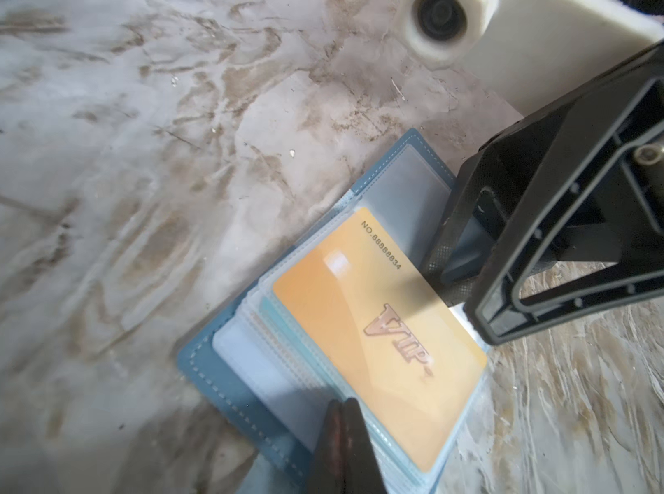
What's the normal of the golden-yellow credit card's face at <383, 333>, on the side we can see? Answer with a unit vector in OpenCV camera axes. x=0.31, y=-0.34, z=-0.89
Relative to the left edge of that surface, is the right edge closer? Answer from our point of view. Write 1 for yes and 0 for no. 0
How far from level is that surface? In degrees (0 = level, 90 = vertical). 6 deg
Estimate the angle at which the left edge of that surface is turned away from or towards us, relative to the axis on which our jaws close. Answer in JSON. {"direction": "towards", "degrees": 19}
